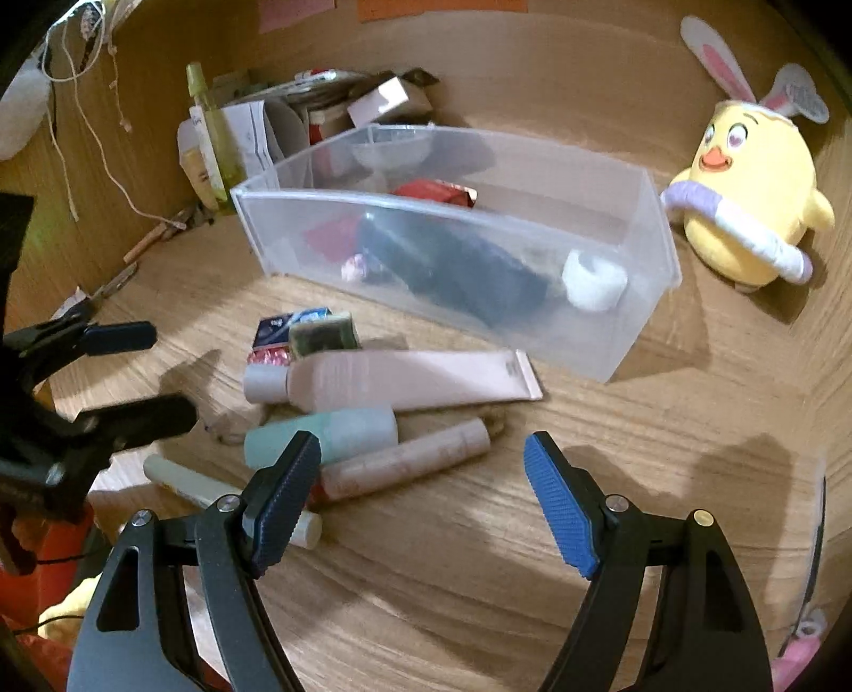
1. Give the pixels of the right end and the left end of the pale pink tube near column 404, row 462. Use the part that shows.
column 487, row 431 and column 319, row 489
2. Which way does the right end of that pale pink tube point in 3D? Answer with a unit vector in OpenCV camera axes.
[0.93, -0.29, 0.21]
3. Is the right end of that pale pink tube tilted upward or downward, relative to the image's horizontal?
up
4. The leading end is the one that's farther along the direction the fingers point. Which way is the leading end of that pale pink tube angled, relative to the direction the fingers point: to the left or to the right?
right
